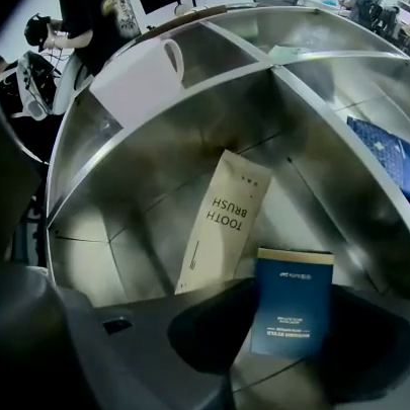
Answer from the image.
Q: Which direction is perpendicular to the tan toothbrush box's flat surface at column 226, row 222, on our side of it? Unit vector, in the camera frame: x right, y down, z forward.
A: (-0.20, -0.20, -0.96)
